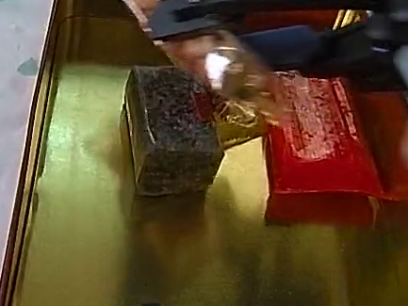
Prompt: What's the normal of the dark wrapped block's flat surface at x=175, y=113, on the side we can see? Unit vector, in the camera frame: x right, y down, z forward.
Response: [0.25, -0.66, -0.71]

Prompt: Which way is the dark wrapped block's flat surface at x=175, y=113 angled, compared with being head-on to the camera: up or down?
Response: up

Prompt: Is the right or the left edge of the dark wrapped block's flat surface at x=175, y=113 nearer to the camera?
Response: left

